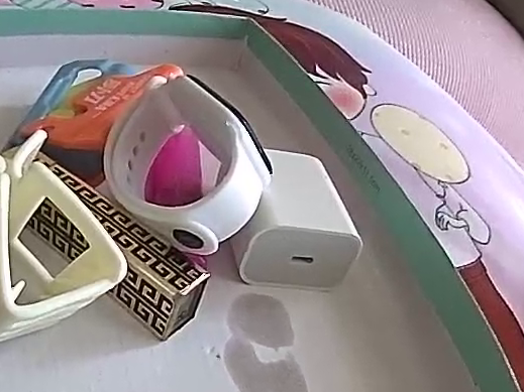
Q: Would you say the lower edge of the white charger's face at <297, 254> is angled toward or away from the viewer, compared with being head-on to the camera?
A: away
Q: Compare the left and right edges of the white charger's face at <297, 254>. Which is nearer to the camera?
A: left
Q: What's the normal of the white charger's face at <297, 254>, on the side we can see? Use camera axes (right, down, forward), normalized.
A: (0.27, 0.62, -0.74)
